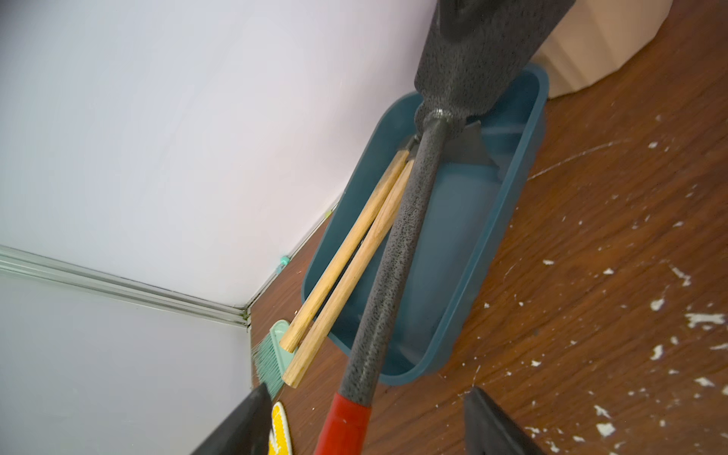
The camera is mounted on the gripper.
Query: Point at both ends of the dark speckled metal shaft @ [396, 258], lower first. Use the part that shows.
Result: [353, 401] and [439, 115]
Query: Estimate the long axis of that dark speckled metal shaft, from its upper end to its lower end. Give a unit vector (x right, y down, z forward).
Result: x=-0.33, y=0.85, z=-0.41
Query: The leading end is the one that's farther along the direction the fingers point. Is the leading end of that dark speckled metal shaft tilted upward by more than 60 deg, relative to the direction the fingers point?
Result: no
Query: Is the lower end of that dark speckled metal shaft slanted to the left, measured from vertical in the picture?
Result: yes
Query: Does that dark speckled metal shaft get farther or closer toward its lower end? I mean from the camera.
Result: closer
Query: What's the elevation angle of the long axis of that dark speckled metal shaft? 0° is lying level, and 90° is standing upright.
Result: 6 deg
